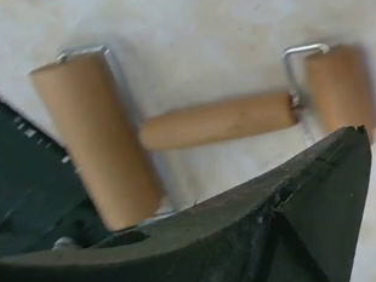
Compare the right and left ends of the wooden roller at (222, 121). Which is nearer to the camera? the right end
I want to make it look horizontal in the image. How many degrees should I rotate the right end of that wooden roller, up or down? turn it 10° down
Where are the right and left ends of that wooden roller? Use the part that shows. (296, 107) and (139, 136)
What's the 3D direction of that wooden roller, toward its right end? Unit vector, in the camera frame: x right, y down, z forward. [0.83, -0.14, -0.54]
